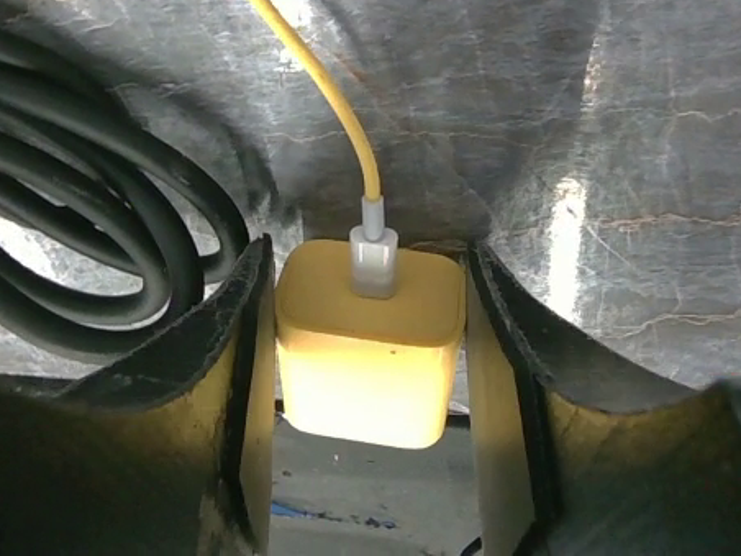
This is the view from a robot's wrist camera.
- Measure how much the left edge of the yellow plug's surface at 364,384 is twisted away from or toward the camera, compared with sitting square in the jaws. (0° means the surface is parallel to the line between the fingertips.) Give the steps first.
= Normal (right, down, forward): [-0.16, 0.69, -0.71]
Line between the fingertips: [1.00, 0.00, -0.02]
Result: 8 deg away
